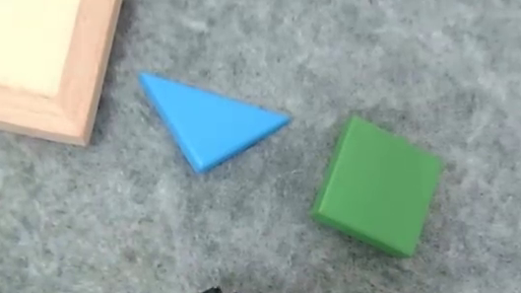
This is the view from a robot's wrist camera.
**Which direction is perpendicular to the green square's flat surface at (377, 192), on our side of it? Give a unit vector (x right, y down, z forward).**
[0.21, -0.30, -0.93]

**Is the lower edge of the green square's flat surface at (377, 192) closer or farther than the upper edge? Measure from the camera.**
Closer.

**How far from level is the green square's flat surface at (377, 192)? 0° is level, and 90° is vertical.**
0°.

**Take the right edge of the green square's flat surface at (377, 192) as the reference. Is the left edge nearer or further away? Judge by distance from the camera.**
Nearer.

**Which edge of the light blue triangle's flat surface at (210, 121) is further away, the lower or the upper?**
Upper.

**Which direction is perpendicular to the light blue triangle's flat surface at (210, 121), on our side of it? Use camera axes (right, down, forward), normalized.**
[0.23, -0.31, -0.92]

